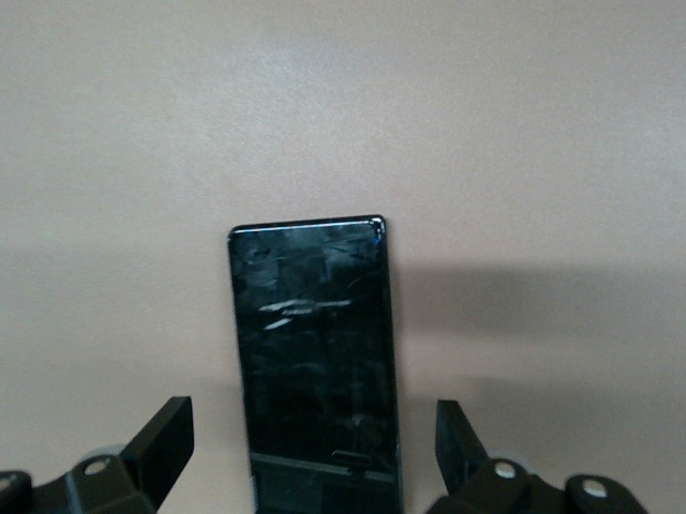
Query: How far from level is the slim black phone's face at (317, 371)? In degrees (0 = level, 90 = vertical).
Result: 1°
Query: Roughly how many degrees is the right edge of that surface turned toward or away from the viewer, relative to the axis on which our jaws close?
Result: toward the viewer by 7°
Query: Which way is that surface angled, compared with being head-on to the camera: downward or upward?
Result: downward
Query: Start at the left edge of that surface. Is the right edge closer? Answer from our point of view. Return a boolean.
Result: true
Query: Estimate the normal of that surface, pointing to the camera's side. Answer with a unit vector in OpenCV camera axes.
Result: (-0.13, 0.10, -0.99)
